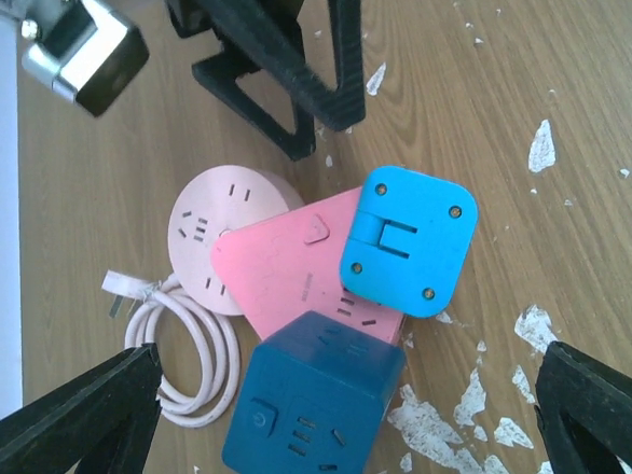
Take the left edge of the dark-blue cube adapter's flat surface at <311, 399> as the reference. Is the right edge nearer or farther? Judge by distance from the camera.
Nearer
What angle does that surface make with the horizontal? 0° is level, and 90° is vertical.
18°
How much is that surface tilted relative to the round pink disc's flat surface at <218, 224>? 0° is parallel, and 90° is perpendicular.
7°
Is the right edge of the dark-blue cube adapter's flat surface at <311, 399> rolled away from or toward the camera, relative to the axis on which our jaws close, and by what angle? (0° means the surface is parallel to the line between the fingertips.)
Toward by 15°
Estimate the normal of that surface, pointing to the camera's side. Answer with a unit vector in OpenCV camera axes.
(-0.32, 0.05, -0.95)
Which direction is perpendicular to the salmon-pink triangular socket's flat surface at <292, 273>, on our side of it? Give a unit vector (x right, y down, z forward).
(-0.35, 0.06, -0.94)
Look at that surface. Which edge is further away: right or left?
Left
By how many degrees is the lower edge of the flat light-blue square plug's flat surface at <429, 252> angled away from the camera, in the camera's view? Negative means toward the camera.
5
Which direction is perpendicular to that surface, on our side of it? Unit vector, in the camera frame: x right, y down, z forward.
(-0.35, 0.06, -0.93)
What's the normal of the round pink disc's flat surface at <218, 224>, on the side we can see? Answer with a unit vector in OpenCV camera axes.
(-0.43, 0.03, -0.90)
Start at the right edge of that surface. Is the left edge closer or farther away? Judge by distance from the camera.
Farther away
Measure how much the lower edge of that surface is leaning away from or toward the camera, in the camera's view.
0°
